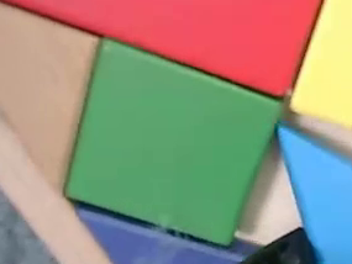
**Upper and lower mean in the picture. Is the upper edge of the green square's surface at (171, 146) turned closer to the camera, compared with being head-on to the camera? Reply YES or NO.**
YES

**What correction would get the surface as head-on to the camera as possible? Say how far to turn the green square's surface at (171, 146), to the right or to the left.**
Turn it 14° to the right.

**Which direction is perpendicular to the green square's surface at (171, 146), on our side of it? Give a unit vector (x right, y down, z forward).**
(-0.22, 0.33, -0.92)

